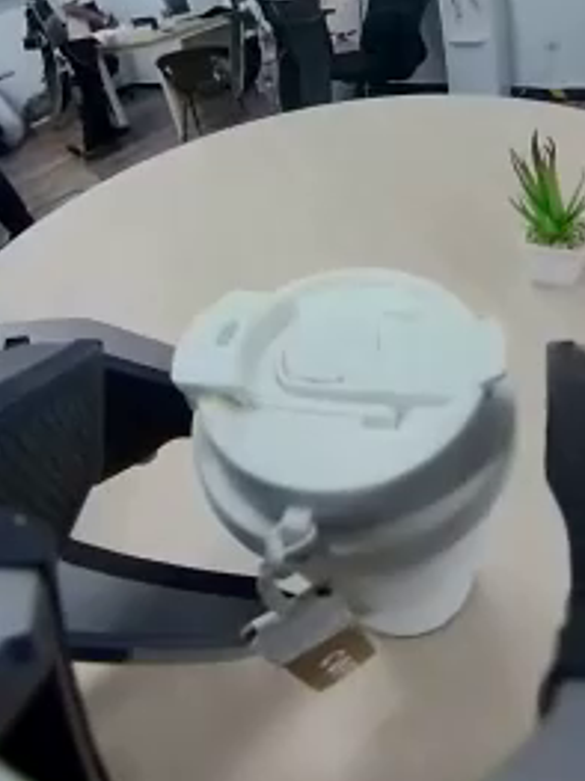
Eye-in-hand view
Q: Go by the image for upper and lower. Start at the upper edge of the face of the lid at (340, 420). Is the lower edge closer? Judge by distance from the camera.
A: yep
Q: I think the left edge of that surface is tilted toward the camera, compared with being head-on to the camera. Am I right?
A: nope
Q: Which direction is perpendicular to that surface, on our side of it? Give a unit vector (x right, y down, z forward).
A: (-0.21, -0.57, -0.80)
